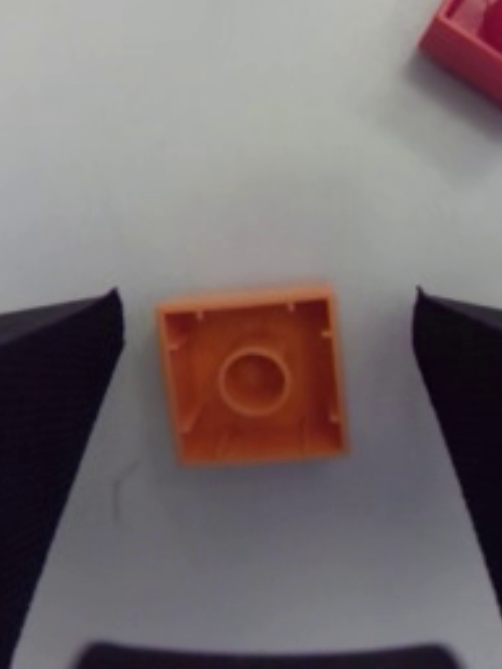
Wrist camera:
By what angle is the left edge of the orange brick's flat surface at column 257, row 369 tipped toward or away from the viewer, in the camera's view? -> Away by 7 deg
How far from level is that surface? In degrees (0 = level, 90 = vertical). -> 2 deg
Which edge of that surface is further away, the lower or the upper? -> Lower
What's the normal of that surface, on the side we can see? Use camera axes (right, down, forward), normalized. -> (-0.12, 0.22, -0.97)
